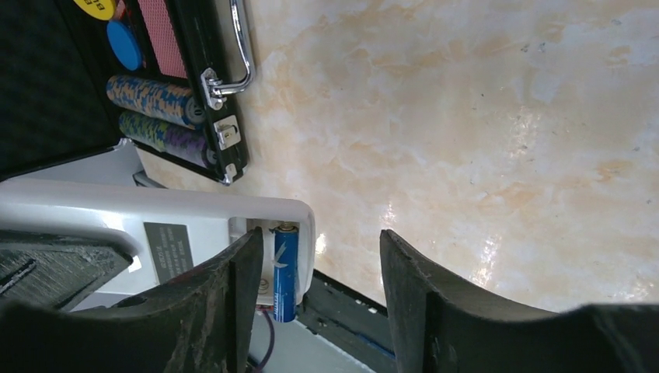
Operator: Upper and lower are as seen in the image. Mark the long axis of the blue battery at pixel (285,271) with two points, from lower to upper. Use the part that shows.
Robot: (283,322) and (287,224)
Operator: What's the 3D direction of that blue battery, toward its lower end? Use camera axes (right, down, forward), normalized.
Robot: x=-0.06, y=0.98, z=0.20
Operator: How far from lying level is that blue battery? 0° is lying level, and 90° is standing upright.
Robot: 22 deg
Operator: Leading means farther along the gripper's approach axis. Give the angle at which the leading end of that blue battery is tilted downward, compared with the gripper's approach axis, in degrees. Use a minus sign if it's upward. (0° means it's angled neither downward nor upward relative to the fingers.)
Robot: -52
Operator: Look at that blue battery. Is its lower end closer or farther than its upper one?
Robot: farther
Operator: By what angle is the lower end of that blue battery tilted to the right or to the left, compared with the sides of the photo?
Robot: left by 2 deg
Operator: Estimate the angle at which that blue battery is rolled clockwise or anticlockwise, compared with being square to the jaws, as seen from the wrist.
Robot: clockwise by 4 deg
